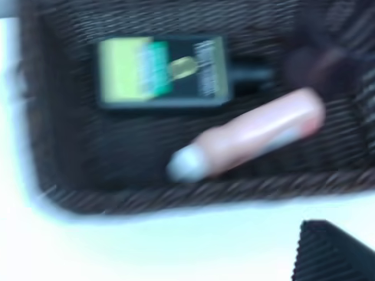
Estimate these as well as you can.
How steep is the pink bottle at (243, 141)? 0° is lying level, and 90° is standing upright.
1°
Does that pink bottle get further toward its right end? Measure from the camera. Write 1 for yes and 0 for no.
1
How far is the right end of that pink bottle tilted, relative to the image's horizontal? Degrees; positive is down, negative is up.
-24
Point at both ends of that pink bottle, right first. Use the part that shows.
(323, 104) and (169, 174)
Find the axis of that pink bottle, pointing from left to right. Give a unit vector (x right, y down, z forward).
x=0.89, y=-0.41, z=0.21
